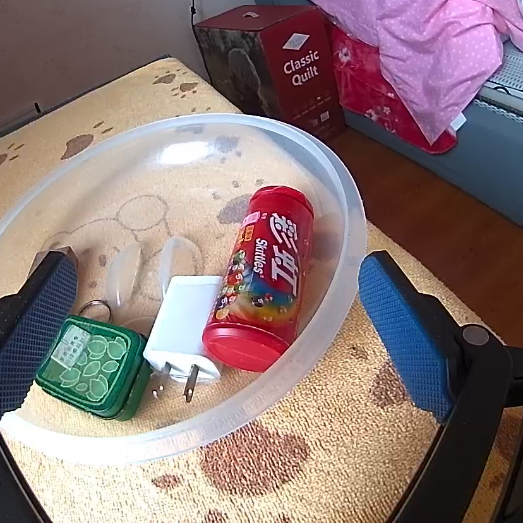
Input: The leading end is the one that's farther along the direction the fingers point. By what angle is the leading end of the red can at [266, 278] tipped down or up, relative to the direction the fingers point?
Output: Up by 19°.
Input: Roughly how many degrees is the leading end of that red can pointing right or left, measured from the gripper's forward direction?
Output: Right by 15°.
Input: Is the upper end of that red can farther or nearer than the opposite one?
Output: Farther.
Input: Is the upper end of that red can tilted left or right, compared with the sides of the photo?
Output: Right.
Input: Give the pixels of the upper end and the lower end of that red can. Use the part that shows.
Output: [285, 185] and [244, 370]
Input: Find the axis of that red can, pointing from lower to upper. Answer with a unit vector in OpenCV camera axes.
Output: (0.17, -0.75, 0.64)
